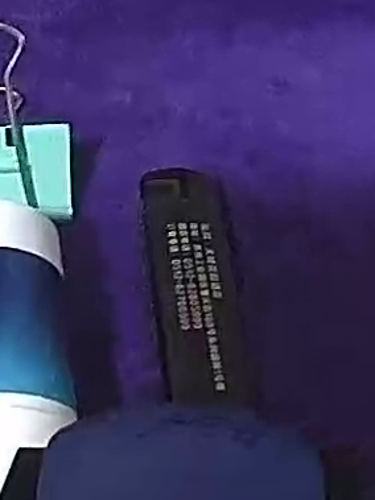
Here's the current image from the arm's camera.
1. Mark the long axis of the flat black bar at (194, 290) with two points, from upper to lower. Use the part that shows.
(176, 166) and (213, 413)
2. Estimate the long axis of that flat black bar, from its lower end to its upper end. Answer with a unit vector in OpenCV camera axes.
x=-0.12, y=-0.82, z=0.56
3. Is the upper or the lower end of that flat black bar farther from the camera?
Upper.
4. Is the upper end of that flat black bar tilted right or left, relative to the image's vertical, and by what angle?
Left by 8 degrees.
